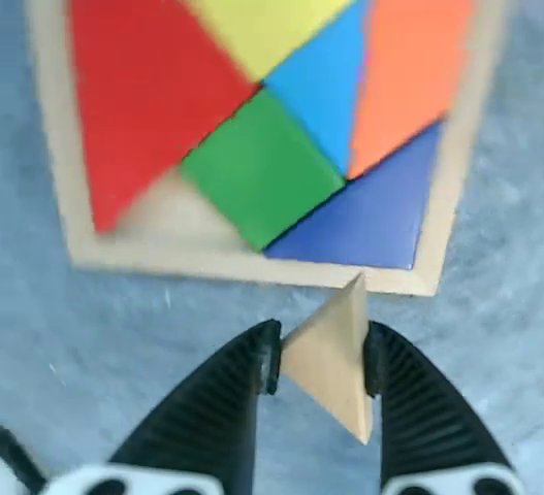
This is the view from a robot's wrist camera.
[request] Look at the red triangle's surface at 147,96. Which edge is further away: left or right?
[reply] left
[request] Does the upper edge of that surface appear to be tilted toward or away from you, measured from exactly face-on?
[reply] toward
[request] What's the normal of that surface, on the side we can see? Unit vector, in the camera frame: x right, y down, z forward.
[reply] x=-0.16, y=0.45, z=-0.88
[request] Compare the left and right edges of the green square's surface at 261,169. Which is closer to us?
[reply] right
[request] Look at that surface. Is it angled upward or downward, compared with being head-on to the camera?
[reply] down
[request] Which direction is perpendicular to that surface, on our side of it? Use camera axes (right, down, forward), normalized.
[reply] x=-0.15, y=0.46, z=-0.87
